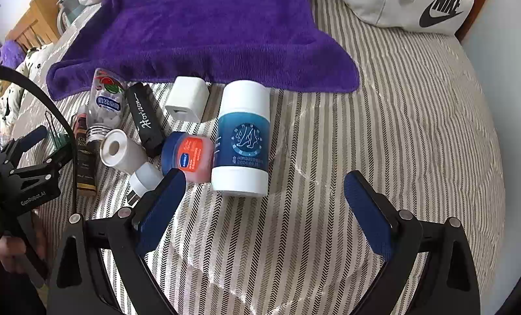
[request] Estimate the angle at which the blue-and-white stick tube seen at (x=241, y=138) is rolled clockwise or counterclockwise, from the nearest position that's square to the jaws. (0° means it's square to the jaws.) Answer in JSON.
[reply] {"direction": "CW", "degrees": 2}
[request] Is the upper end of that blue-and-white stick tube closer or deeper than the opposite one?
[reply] deeper
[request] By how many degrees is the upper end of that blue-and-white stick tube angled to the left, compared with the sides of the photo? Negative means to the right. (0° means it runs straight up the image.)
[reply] -5
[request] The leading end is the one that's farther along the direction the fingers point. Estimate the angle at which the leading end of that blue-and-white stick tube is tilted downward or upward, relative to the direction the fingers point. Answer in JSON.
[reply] {"direction": "up", "degrees": 46}
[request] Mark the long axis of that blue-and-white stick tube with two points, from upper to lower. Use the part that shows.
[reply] (x=246, y=80) and (x=237, y=196)
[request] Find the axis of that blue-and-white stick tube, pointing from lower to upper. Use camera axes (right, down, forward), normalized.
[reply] (0.04, -0.96, 0.29)
